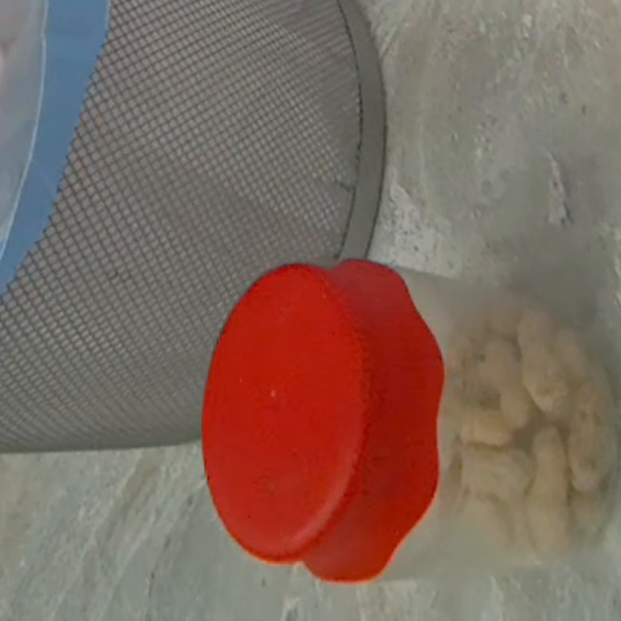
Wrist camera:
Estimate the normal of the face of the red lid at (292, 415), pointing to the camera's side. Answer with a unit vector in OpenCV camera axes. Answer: (-0.66, -0.10, -0.75)
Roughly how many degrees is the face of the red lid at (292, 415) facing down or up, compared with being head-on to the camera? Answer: 3° up
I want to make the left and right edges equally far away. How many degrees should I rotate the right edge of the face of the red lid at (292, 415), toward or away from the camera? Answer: Turn it 42° away from the camera
